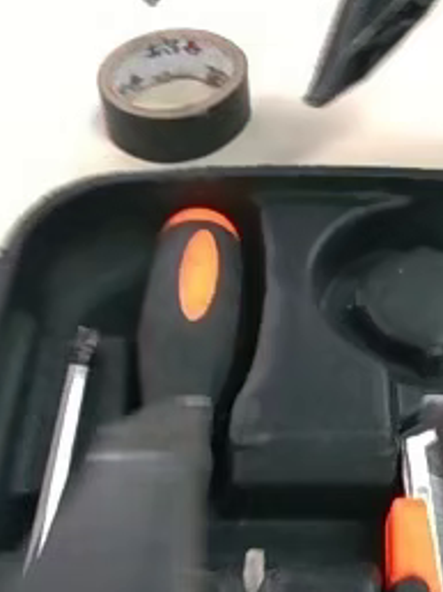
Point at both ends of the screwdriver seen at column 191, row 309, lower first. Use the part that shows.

column 176, row 408 and column 206, row 209

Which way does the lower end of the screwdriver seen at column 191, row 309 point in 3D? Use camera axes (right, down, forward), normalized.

(-0.09, 0.73, -0.67)

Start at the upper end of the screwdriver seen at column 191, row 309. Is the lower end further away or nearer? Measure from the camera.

nearer

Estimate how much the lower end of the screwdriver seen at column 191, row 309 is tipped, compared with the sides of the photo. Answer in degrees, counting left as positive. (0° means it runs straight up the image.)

9

